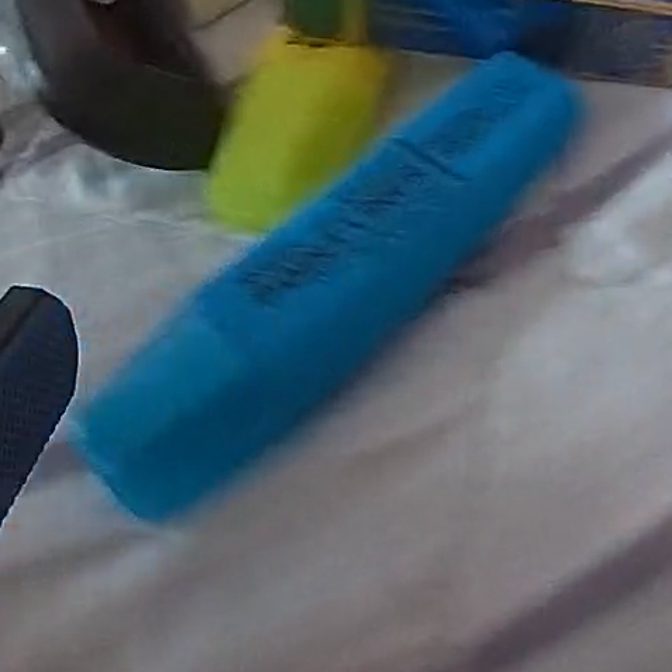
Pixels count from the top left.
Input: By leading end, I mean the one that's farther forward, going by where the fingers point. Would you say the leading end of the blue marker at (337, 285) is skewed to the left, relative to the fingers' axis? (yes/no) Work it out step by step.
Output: Ends: right (560, 72); left (110, 490)
Axis, left to right (right, down, forward): x=0.69, y=-0.67, z=0.26
Fingers: x=0.10, y=-0.55, z=0.83
Result: no
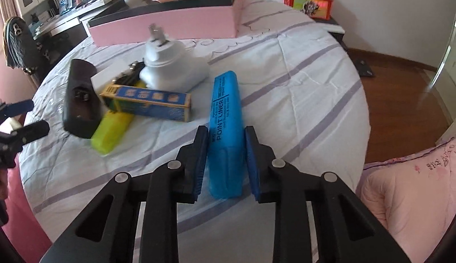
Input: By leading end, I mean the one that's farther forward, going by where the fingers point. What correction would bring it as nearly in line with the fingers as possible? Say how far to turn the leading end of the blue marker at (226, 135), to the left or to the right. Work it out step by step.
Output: Ends: upper (226, 70); lower (226, 198)
Axis, lower to upper (right, down, forward): x=-0.01, y=-0.85, z=0.52
Fingers: x=-0.02, y=-0.49, z=0.87
Result: 0 deg
